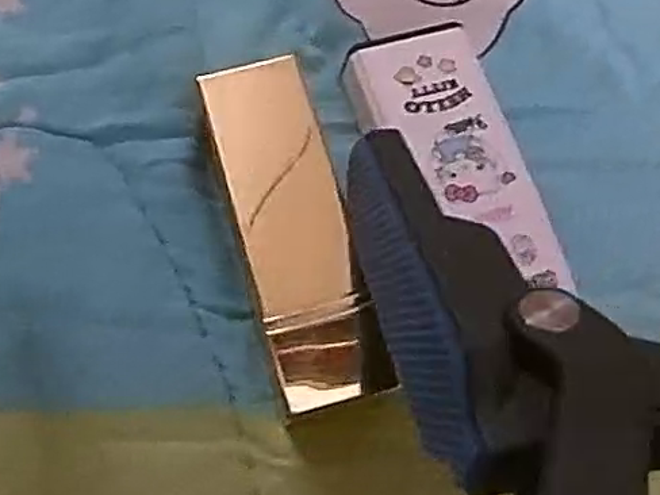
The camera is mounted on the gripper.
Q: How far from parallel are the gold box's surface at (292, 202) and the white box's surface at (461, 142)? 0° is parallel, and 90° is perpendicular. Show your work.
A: Normal (right, down, forward): [0.14, -0.26, -0.96]
Other normal: [0.20, -0.32, -0.93]
Result: 5 deg.
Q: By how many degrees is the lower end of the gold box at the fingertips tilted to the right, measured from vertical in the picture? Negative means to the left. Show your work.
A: Ends: lower (341, 405); upper (243, 63)
Result: 16
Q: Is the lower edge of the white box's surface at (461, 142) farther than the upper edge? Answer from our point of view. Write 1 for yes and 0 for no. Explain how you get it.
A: Normal (right, down, forward): [0.20, -0.32, -0.93]
Result: 0
